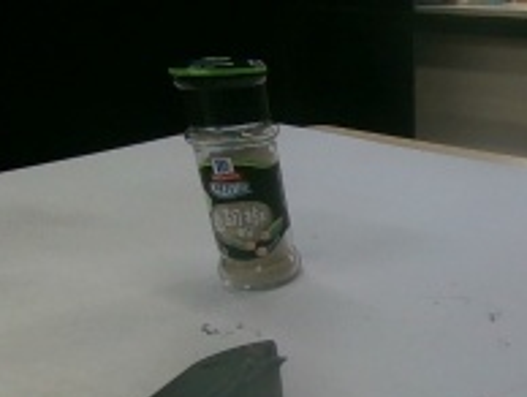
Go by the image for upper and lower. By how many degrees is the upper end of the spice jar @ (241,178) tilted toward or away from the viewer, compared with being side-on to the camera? toward by 9 degrees
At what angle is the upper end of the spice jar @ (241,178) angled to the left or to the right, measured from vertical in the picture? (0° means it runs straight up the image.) left by 12 degrees
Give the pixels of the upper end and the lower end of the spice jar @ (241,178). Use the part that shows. (216,57) and (264,288)
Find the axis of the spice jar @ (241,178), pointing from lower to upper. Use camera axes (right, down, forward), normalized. (-0.15, -0.97, -0.18)
